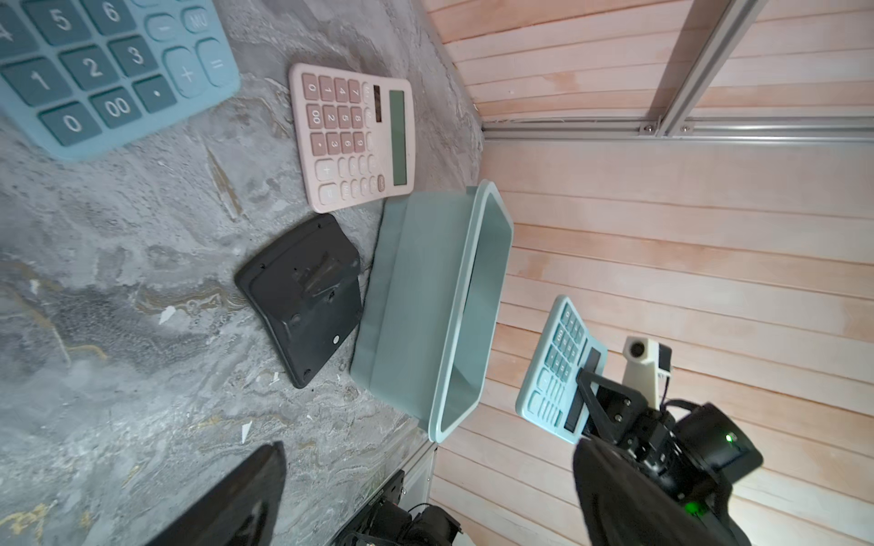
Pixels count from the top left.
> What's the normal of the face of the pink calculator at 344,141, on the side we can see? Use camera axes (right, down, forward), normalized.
x=0.83, y=0.24, z=-0.51
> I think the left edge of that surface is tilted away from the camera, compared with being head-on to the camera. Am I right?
no
